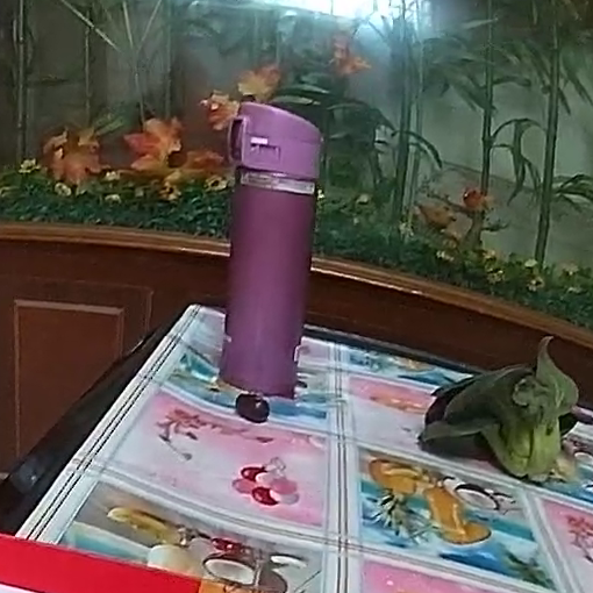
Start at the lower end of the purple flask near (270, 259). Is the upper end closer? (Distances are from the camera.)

Yes.

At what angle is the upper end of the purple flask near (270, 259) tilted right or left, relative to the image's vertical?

5 degrees right.

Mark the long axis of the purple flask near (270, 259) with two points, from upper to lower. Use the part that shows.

(279, 103) and (253, 417)

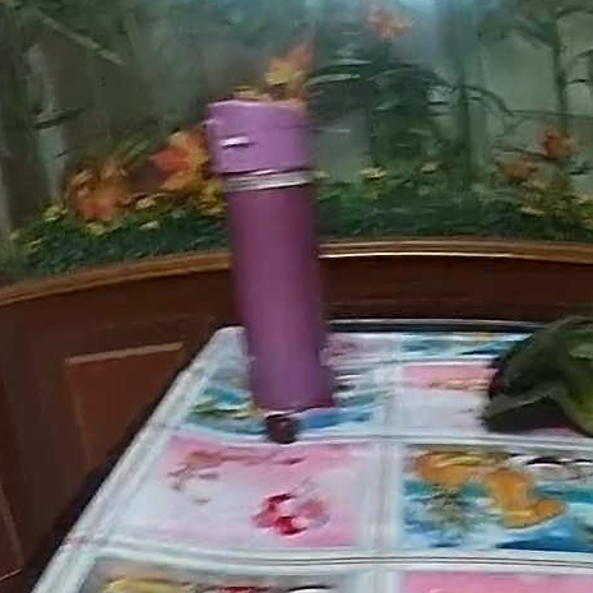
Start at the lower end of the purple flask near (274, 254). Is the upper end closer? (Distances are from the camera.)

Yes.

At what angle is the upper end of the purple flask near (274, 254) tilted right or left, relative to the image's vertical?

7 degrees left.

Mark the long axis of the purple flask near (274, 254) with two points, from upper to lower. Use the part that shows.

(253, 97) and (292, 414)

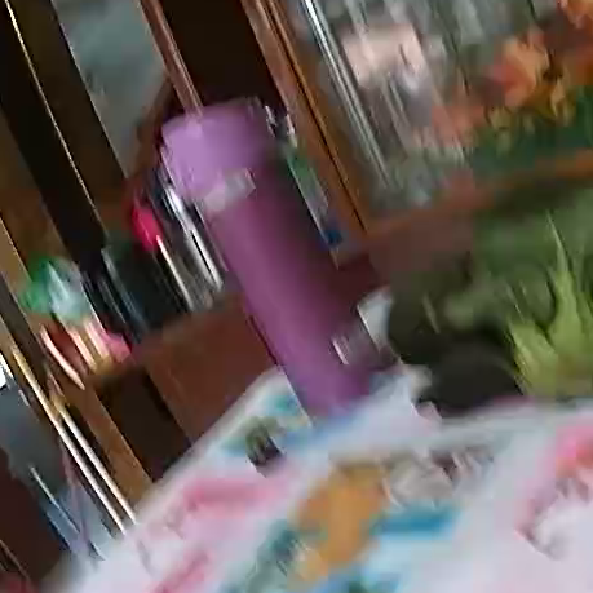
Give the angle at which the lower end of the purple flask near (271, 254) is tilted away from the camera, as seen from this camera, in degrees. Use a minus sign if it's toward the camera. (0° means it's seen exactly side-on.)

4

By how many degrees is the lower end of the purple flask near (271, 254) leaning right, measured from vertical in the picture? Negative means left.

26

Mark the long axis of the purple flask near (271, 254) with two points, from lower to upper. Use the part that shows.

(350, 407) and (200, 102)

